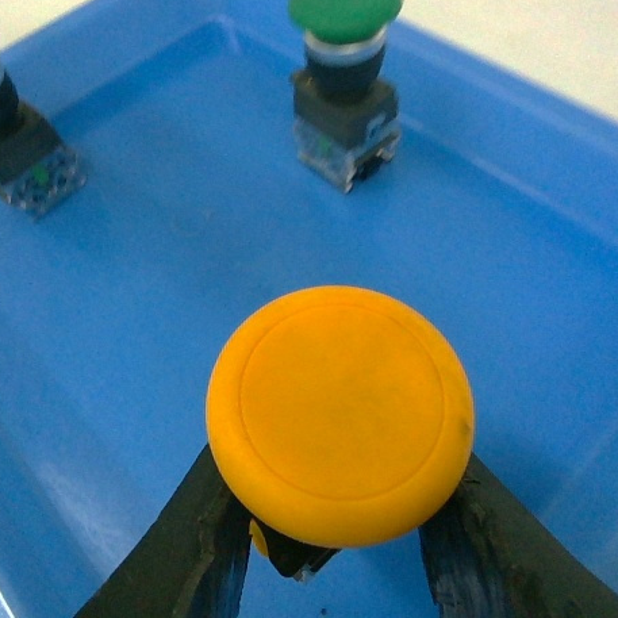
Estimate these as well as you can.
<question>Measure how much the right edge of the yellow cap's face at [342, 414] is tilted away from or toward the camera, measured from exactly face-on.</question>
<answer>Away by 6 deg.</answer>
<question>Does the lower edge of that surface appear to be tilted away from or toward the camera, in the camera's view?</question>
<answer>Toward.</answer>
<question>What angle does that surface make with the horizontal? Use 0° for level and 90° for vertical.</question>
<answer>6 deg.</answer>
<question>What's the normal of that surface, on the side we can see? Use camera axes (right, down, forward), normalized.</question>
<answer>(0.04, -0.51, -0.86)</answer>
